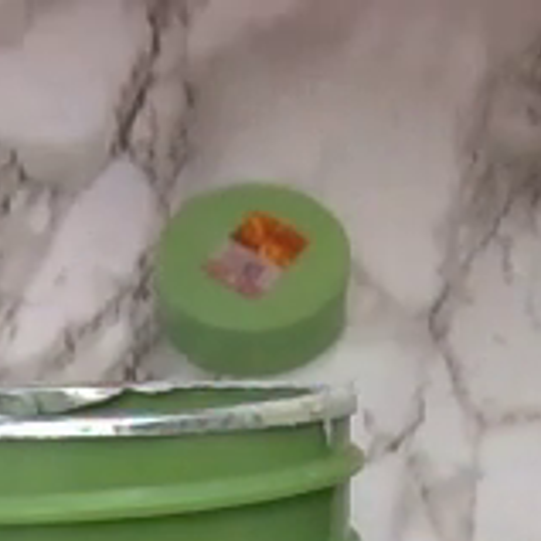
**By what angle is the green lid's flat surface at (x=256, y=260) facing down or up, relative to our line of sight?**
43 deg up

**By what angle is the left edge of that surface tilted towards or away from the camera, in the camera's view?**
1 deg away

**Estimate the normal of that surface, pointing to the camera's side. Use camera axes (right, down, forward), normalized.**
x=-0.01, y=-0.68, z=-0.74

